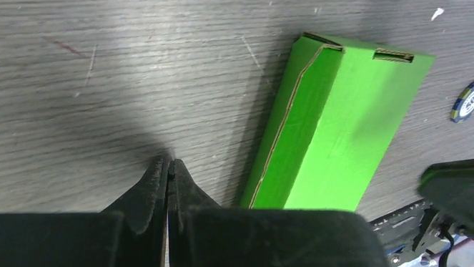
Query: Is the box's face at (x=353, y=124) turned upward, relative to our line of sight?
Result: No.
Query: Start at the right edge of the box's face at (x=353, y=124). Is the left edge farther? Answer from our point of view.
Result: No.
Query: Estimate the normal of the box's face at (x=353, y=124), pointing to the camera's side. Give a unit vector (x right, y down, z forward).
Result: x=0.58, y=0.45, z=-0.68
